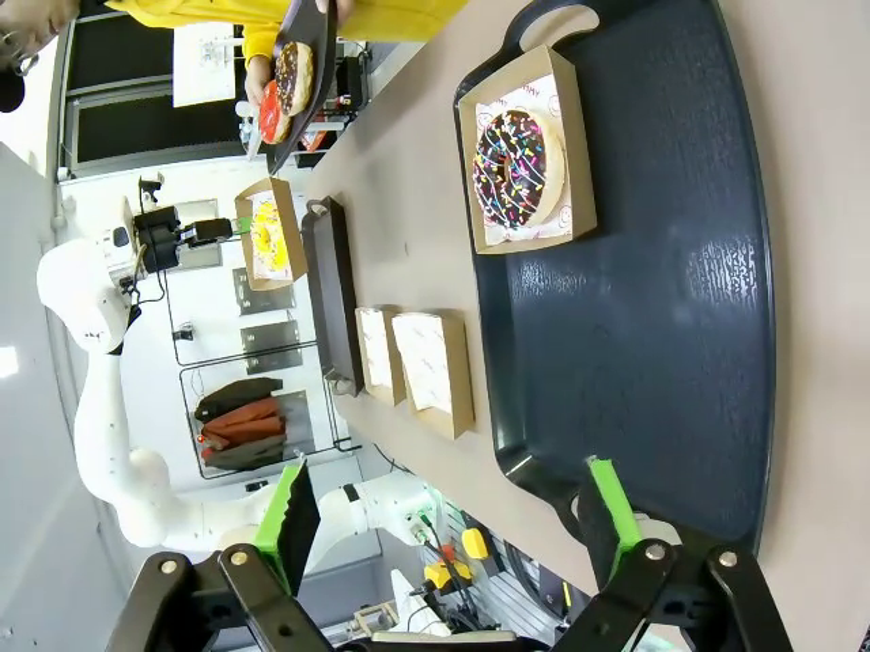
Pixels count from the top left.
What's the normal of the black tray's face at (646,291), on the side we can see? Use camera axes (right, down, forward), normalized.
x=-0.88, y=0.16, z=-0.45

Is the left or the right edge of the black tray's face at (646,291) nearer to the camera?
the right edge

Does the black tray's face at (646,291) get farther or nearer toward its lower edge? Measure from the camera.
farther

